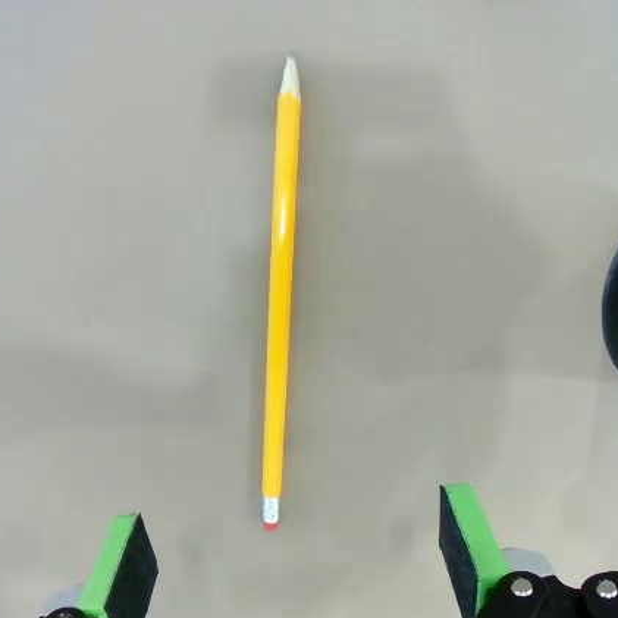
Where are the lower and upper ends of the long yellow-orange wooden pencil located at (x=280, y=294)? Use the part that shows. (x=271, y=530) and (x=290, y=57)
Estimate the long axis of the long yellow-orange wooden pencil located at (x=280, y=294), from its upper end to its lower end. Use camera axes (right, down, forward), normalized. [-0.06, 0.97, 0.24]
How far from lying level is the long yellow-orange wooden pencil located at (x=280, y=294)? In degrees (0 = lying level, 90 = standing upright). 0 degrees
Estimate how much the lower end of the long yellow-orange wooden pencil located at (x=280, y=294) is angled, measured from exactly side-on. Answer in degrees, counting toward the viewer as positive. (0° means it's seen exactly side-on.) -15
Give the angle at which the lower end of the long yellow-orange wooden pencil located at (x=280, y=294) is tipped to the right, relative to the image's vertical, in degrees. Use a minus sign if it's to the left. -2
